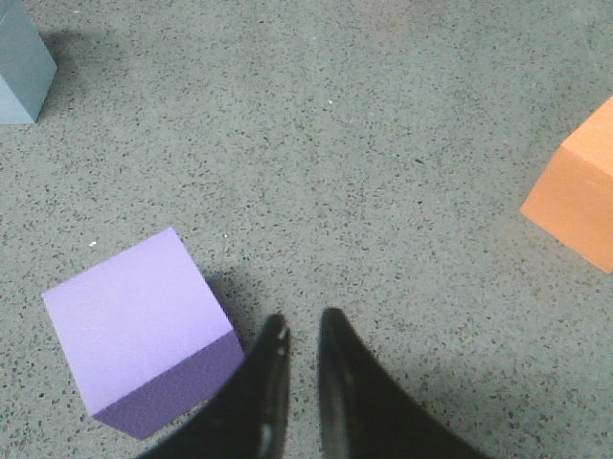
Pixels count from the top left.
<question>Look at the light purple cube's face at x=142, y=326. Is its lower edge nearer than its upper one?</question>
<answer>yes</answer>
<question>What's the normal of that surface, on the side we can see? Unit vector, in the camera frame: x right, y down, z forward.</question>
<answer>[0.00, -0.51, -0.86]</answer>
